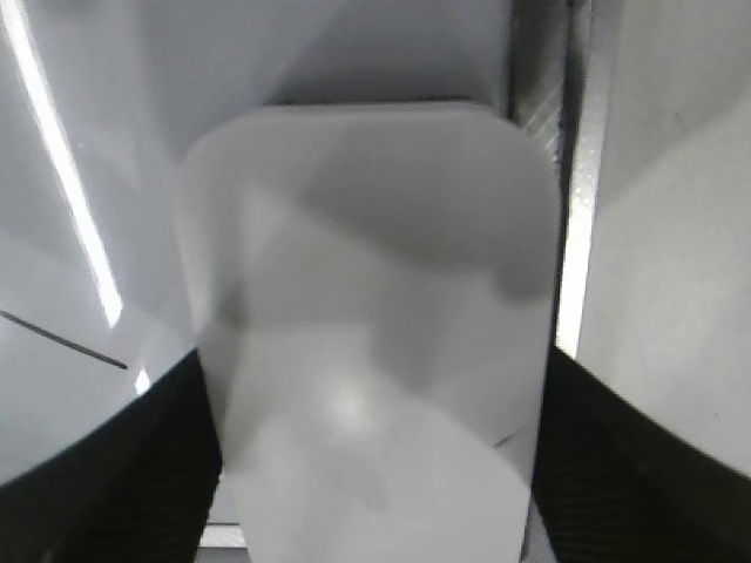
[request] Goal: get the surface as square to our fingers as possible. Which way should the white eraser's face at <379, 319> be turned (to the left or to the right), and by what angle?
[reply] turn it 4 degrees to the right
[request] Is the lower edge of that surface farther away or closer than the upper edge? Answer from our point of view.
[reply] farther away
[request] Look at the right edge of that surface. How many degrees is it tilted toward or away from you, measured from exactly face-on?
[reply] 3 degrees toward me
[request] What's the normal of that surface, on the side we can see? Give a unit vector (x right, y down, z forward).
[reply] x=-0.05, y=0.42, z=-0.90
